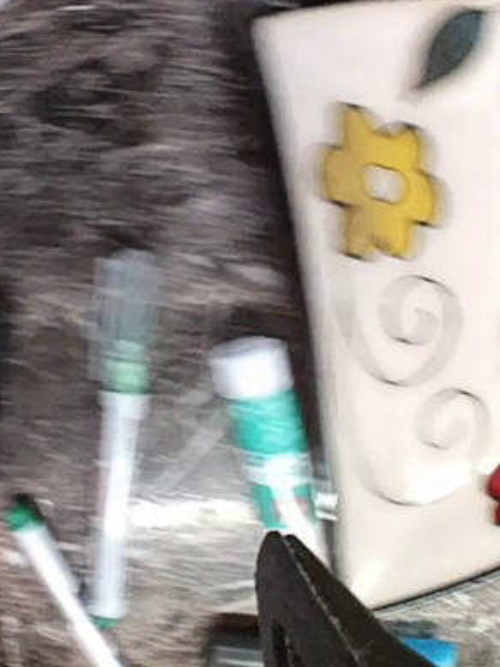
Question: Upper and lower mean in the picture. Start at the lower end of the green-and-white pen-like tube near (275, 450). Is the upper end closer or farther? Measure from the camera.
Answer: closer

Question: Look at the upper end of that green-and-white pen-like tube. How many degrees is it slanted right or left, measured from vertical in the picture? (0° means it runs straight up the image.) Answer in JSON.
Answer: {"direction": "left", "degrees": 15}

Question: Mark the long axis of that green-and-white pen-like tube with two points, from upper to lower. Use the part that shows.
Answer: (242, 338) and (304, 563)

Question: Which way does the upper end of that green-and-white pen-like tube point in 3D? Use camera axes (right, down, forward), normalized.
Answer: x=-0.29, y=-0.93, z=-0.22

